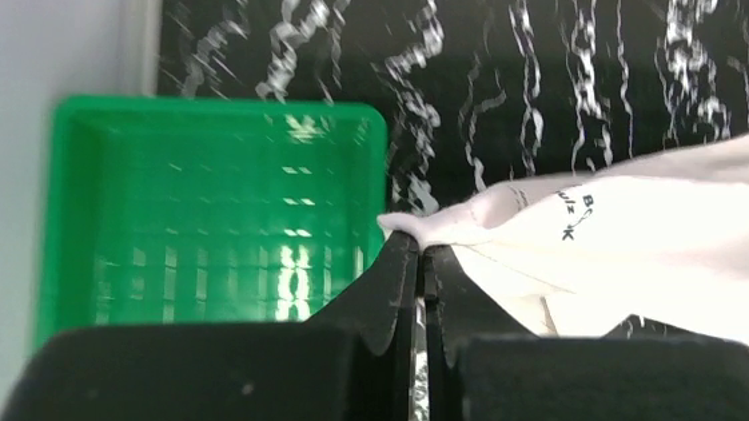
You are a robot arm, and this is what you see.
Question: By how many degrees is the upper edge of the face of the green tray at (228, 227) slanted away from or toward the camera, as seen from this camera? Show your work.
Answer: Normal (right, down, forward): x=0.03, y=0.00, z=-1.00
Result: 1° toward the camera.

